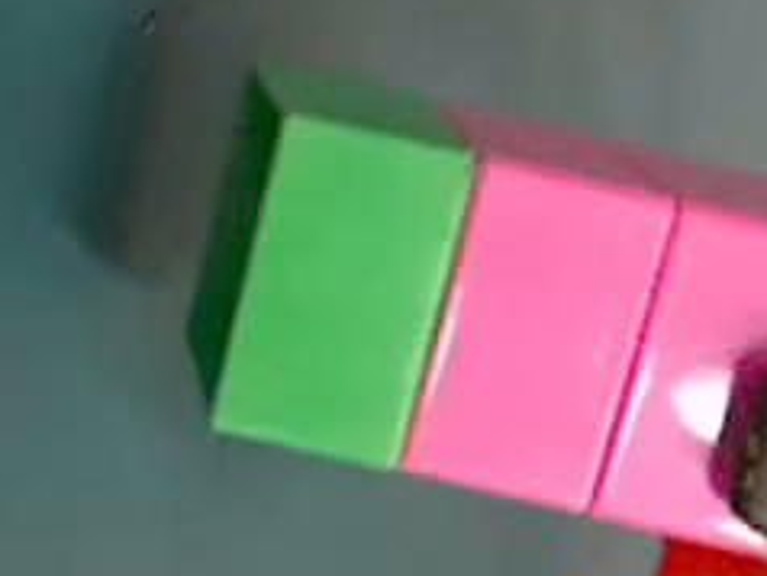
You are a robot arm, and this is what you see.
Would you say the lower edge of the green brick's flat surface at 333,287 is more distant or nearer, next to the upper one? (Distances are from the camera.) more distant
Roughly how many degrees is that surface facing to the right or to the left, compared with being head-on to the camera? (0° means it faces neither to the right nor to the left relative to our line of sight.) 12° to the right
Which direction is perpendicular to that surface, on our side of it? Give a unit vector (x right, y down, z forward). (0.23, 0.23, -0.95)
